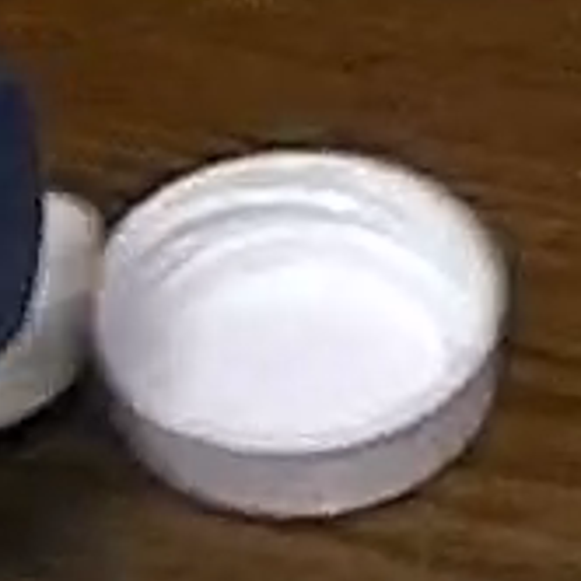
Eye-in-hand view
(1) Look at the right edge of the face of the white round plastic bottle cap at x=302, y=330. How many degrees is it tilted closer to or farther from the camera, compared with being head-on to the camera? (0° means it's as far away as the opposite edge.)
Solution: 0 degrees
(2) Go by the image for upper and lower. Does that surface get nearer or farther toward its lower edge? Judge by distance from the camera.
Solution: nearer
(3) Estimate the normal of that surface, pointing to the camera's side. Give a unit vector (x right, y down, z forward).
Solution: [0.00, -0.38, -0.92]
